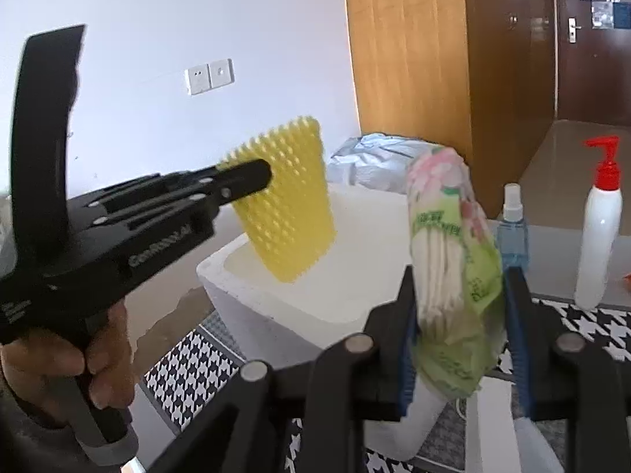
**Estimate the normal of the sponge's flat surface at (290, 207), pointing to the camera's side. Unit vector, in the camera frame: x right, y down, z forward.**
[0.57, 0.41, -0.72]

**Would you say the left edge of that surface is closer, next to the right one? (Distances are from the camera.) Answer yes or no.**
yes

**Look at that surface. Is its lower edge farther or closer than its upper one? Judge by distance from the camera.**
farther

